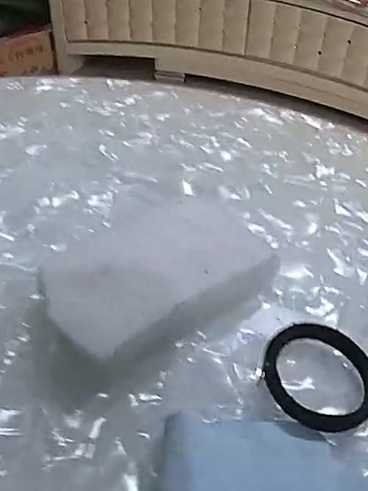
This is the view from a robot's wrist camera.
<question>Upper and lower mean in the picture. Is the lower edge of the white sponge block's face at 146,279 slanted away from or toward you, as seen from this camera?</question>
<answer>toward me</answer>
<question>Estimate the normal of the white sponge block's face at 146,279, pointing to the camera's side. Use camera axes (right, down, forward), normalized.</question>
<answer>[0.05, -0.76, -0.65]</answer>
